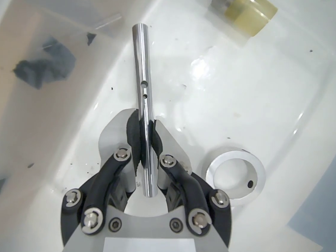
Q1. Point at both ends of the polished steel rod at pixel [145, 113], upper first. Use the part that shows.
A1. [140, 23] and [150, 196]

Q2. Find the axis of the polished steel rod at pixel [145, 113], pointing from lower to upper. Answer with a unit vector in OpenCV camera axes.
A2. (-0.04, -0.99, -0.14)

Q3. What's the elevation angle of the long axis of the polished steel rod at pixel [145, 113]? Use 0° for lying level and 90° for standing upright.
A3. 2 degrees

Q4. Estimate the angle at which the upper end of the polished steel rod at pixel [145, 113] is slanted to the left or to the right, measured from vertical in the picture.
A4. left by 3 degrees

